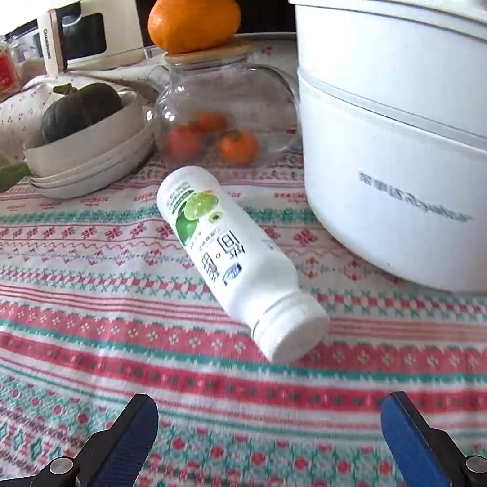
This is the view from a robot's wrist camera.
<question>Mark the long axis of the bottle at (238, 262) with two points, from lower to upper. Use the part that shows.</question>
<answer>(306, 353) and (171, 172)</answer>
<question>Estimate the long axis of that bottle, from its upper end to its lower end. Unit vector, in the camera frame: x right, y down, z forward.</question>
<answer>(0.49, 0.62, -0.61)</answer>
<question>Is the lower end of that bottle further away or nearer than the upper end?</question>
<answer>nearer</answer>
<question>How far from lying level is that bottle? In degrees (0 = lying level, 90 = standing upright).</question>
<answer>5 degrees</answer>
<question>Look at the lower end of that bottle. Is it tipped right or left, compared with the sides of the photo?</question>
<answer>right</answer>
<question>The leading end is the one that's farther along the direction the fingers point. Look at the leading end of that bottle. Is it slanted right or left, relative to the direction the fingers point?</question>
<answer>left</answer>
